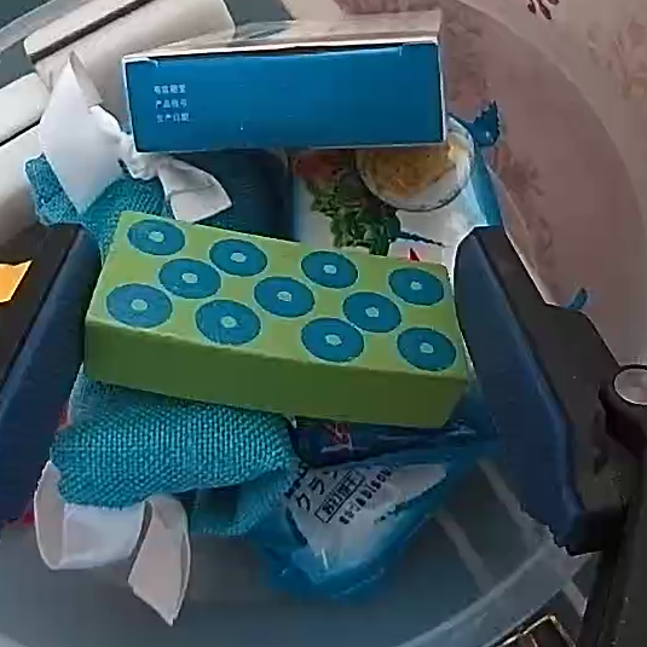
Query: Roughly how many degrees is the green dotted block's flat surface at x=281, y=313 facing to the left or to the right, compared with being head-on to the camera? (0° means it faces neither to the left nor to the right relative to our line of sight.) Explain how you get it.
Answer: Normal (right, down, forward): [0.13, -0.57, -0.81]
Result: Right by 6°.
